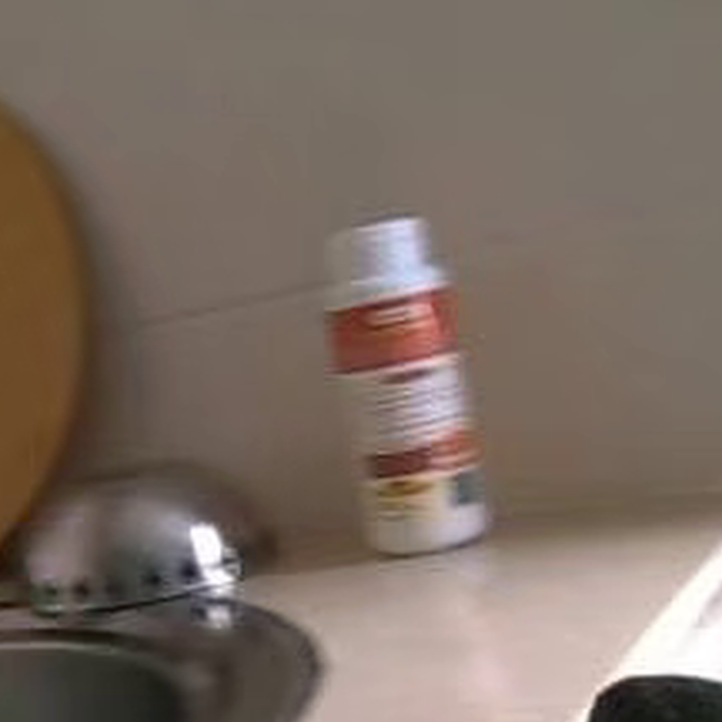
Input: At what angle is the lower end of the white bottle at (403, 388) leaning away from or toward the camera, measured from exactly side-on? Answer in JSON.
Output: {"direction": "away", "degrees": 2}
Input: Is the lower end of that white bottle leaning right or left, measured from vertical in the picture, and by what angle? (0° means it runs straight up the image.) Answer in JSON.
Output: {"direction": "right", "degrees": 11}
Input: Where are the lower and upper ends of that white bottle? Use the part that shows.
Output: (434, 550) and (372, 224)
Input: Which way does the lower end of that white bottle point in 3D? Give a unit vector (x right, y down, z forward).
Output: x=0.20, y=0.98, z=0.01
